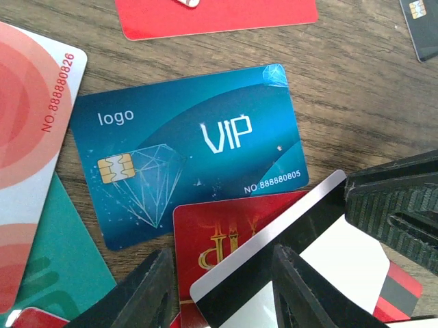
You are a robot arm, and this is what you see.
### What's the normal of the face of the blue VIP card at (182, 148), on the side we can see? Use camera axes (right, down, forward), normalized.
x=0.31, y=-0.03, z=-0.95

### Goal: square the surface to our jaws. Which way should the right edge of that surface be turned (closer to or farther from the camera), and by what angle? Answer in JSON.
{"turn": "closer", "degrees": 19}

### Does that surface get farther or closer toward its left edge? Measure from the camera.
Closer.

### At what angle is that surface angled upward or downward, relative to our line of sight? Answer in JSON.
{"direction": "up", "degrees": 5}

